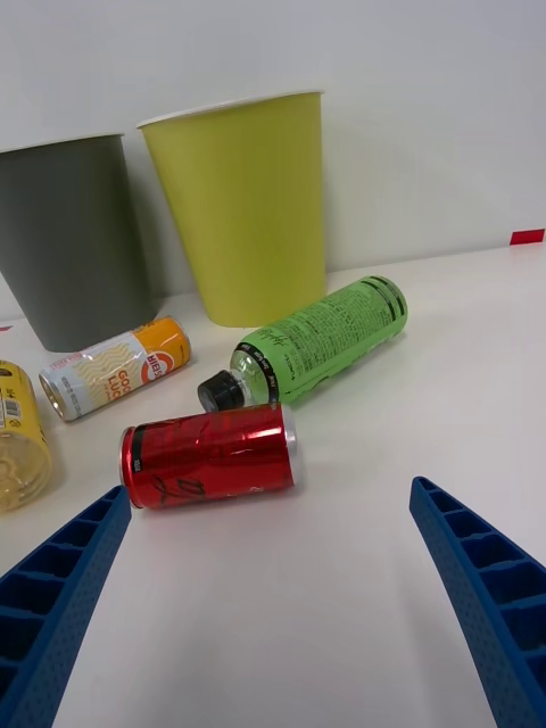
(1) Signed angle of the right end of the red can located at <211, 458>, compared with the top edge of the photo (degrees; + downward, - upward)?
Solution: -10
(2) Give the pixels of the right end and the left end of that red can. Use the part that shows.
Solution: <296, 442> and <120, 475>
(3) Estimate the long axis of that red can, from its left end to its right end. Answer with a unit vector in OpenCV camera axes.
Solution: [0.98, -0.19, -0.01]
